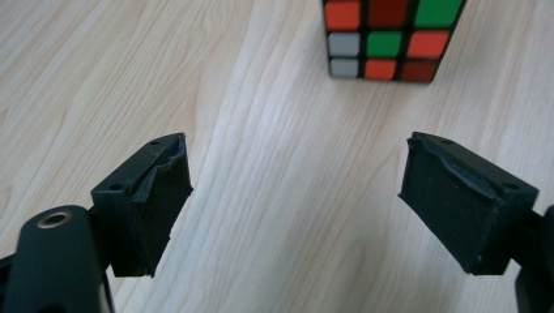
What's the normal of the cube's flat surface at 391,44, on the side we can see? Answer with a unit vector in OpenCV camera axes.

(-0.28, 0.89, -0.36)

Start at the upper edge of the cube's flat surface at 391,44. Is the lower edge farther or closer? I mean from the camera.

Farther

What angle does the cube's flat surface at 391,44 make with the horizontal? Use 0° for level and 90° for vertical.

87 degrees

